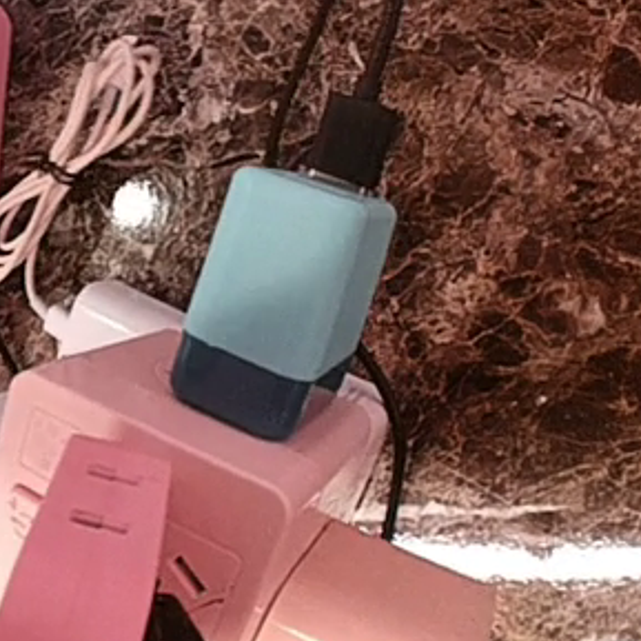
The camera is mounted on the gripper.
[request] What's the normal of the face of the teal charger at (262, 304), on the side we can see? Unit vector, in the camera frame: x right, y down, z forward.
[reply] (-0.21, -0.01, -0.98)
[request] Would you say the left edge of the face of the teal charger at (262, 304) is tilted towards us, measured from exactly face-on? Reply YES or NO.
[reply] NO
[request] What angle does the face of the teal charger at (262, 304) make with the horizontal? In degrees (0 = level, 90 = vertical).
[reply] 6°
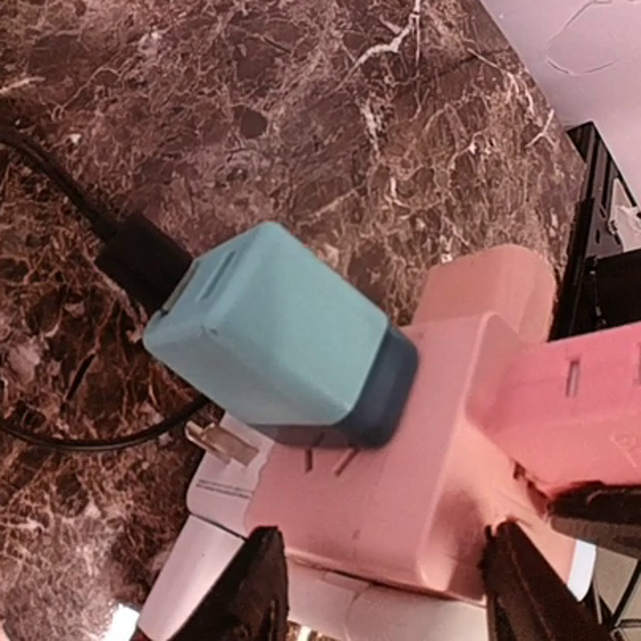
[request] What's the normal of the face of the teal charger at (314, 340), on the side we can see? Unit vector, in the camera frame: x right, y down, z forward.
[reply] (0.55, -0.16, -0.82)
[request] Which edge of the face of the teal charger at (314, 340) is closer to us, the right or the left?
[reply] the left edge
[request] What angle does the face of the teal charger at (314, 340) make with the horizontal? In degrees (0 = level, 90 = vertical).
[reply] 5°
